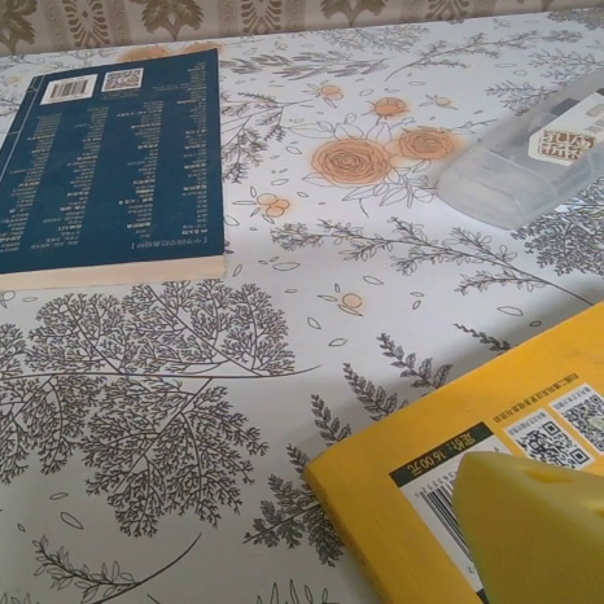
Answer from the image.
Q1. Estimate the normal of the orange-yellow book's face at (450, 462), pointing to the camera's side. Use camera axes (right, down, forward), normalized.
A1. [0.02, -0.61, -0.79]

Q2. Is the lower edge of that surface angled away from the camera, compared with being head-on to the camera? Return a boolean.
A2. false

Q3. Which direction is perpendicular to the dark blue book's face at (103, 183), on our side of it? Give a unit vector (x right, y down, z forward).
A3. [0.02, -0.62, -0.78]

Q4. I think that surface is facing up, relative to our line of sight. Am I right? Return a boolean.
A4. true

